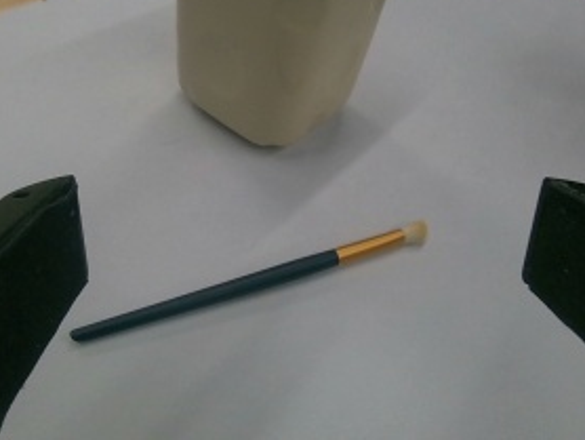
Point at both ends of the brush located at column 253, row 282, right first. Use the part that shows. column 426, row 228 and column 71, row 339
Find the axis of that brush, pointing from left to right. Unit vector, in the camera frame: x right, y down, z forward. x=0.90, y=-0.25, z=0.37
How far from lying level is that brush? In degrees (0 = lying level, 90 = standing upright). 1 degree
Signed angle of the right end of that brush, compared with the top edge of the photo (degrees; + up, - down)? 17
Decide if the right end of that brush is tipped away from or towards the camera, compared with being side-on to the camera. away
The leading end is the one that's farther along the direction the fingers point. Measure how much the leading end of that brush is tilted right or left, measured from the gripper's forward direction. 68 degrees right
